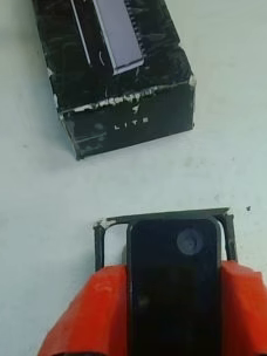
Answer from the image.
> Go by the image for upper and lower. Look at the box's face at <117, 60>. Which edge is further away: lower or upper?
Upper
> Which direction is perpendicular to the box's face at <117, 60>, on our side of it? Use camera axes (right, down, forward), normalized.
x=-0.12, y=-0.56, z=-0.82
